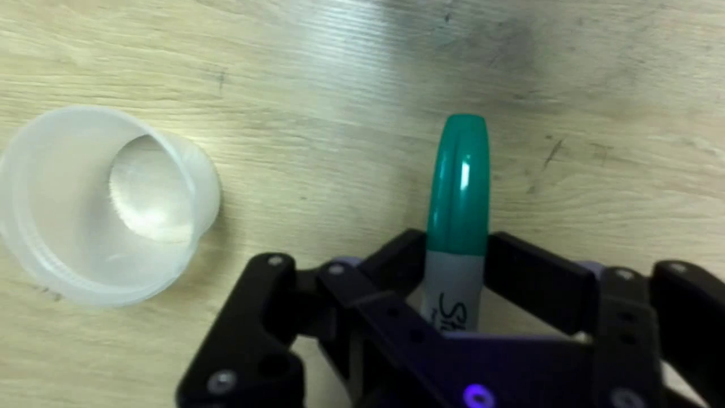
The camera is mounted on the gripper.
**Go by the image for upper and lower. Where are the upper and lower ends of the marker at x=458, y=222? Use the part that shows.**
x=465, y=114 and x=450, y=332

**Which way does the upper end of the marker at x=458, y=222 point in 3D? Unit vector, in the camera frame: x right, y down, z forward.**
(0.08, -0.99, 0.06)

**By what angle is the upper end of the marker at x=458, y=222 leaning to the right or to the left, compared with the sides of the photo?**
4 deg right

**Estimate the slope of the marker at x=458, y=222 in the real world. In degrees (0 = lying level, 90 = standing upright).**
13 deg

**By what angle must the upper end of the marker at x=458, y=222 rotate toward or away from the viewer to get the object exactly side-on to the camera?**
Turn it 2 deg toward the viewer

